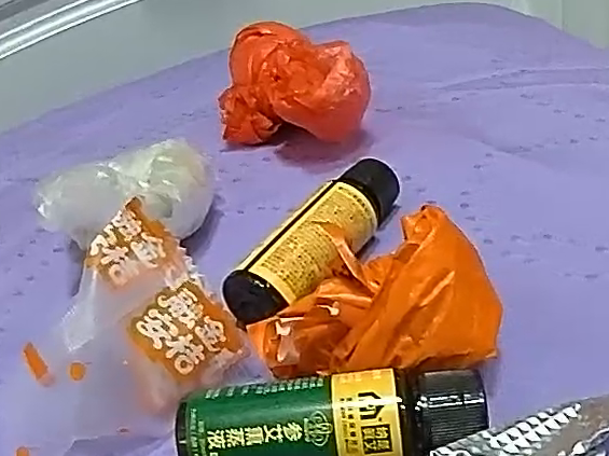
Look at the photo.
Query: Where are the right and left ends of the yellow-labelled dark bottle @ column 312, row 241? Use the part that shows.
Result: column 393, row 171 and column 232, row 313
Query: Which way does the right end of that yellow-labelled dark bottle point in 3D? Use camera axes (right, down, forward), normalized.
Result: [0.59, -0.51, 0.62]
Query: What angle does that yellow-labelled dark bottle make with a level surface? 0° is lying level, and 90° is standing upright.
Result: 3 deg
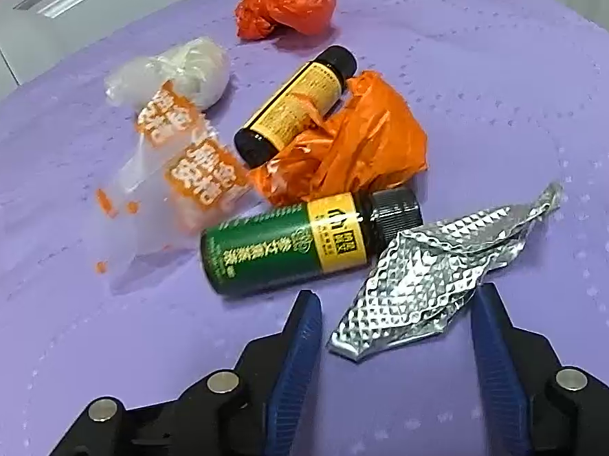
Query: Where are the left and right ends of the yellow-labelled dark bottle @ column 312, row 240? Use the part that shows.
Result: column 205, row 273 and column 419, row 206
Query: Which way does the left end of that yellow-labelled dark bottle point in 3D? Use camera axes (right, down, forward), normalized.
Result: [-0.95, 0.30, 0.12]
